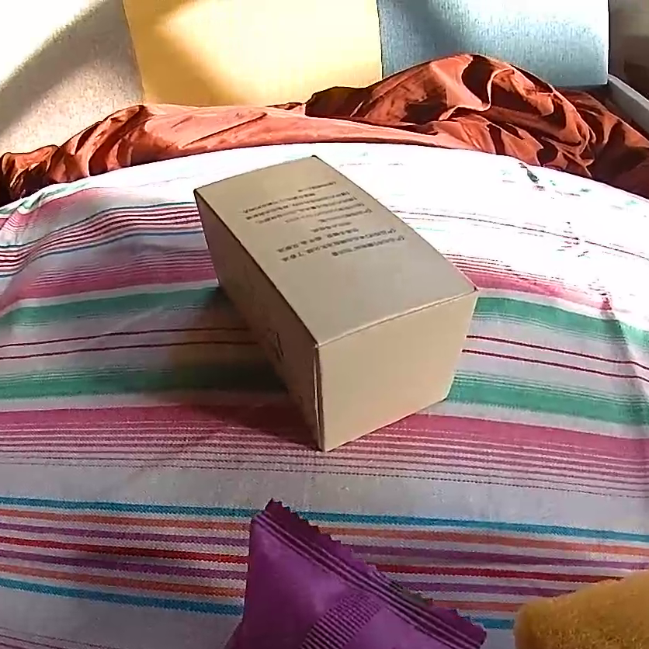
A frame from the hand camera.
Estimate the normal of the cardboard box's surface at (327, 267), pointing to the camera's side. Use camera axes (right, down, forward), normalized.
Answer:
x=-0.01, y=-0.71, z=-0.71
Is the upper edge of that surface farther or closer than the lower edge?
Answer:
farther
